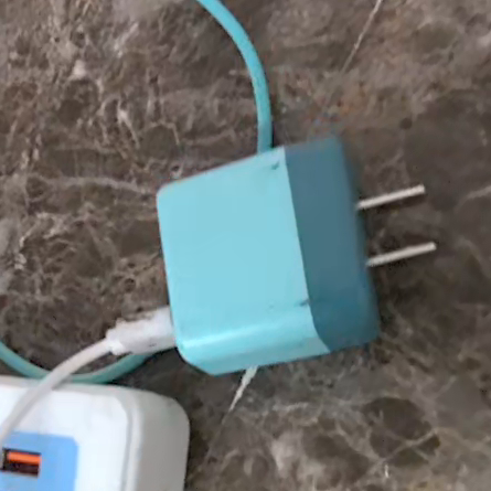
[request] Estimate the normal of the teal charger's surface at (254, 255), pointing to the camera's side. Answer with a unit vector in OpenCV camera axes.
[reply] [-0.34, -0.27, -0.90]
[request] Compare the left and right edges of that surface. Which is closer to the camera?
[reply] Right
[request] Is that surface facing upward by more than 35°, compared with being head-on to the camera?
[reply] No
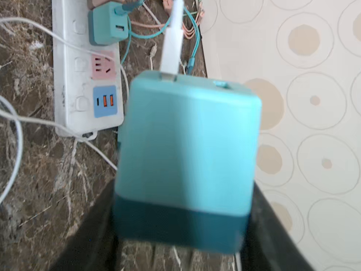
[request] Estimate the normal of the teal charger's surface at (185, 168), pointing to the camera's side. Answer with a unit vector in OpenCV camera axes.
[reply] [0.00, 0.34, -0.94]
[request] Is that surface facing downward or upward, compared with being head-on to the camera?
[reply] Down
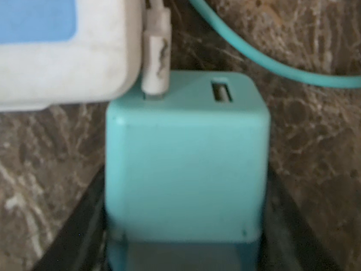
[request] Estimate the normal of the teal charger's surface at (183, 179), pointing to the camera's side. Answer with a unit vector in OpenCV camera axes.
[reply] [0.04, 0.51, -0.86]
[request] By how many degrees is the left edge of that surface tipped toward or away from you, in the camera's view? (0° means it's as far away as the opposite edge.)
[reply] Toward by 4°
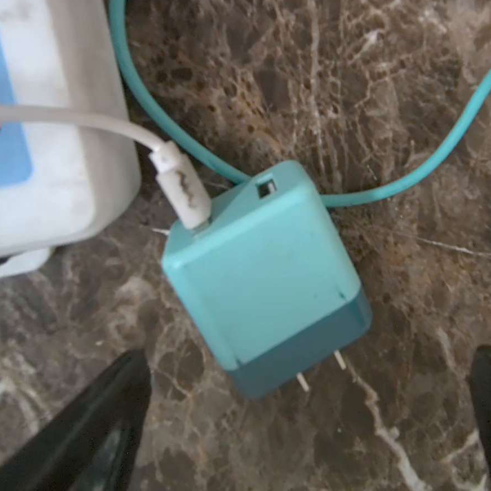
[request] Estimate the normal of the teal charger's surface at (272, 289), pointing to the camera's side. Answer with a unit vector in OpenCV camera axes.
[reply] [0.06, 0.42, -0.91]
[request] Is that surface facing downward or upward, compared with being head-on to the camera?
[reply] Down
